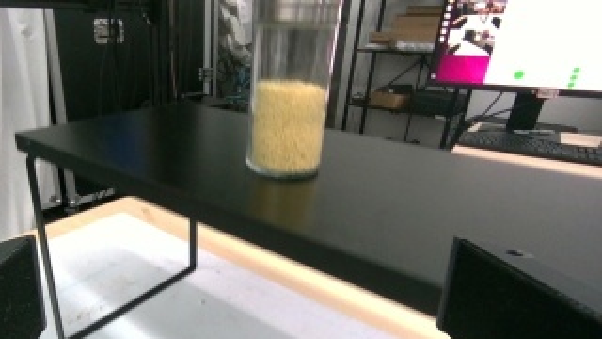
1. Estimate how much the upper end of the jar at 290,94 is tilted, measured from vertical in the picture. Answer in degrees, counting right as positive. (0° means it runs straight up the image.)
7
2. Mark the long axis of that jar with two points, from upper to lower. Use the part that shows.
302,0 and 280,178
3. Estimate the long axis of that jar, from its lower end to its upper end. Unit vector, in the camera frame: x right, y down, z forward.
[0.12, -0.95, -0.30]
